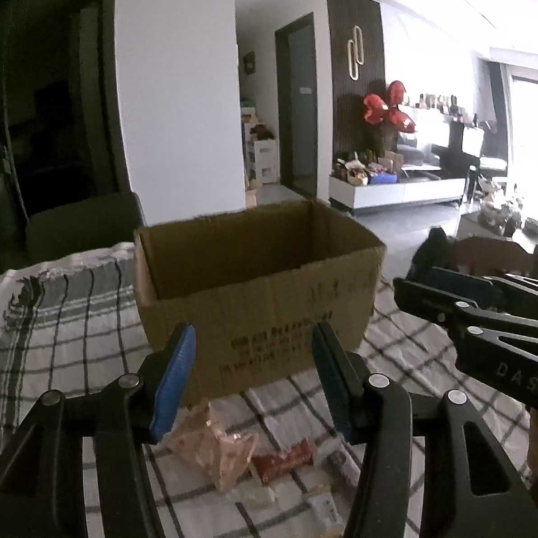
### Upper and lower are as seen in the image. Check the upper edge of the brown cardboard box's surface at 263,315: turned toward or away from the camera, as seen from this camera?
Toward the camera

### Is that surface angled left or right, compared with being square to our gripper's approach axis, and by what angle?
20 deg right

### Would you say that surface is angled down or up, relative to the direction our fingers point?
Down

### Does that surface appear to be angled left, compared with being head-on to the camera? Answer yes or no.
No

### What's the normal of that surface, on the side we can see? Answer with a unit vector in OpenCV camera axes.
[0.38, 0.52, -0.77]

